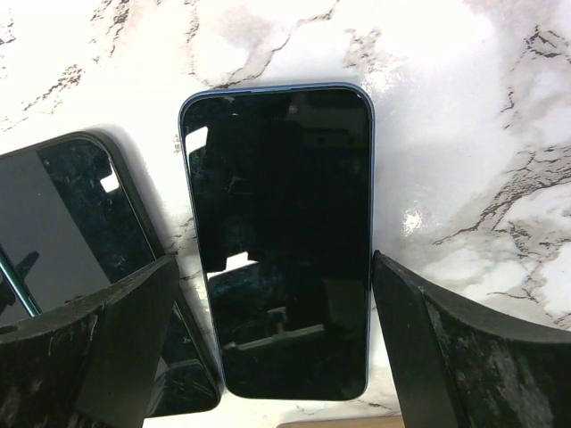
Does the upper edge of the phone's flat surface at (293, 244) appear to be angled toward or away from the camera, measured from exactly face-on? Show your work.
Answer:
Normal (right, down, forward): [-0.09, 0.34, -0.93]
Result: Toward
